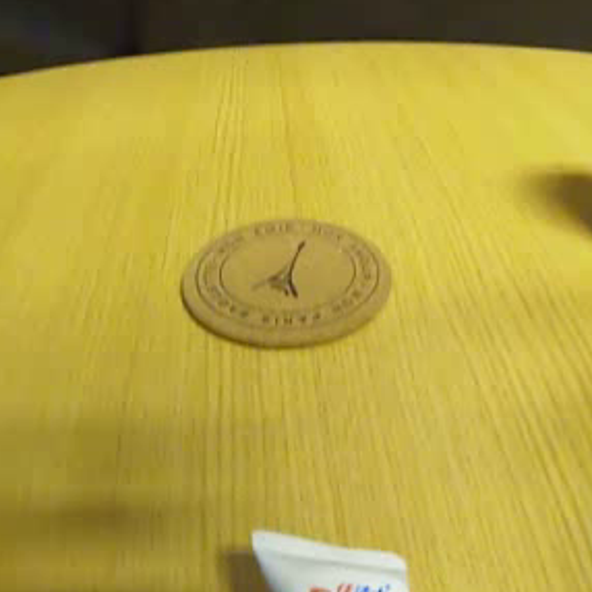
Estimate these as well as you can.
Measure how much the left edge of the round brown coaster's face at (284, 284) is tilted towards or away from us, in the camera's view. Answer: away by 2 degrees
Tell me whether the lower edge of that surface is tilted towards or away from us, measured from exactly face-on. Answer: towards
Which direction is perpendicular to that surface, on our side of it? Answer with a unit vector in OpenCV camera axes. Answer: x=-0.01, y=-0.75, z=-0.66
